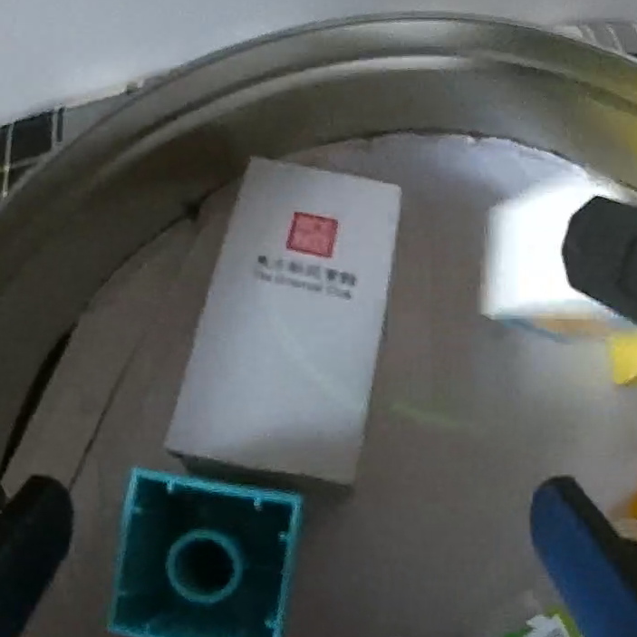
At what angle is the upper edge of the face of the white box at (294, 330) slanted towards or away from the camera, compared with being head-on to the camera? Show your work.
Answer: Normal (right, down, forward): [0.10, -0.36, -0.93]
Result: 20 degrees away.
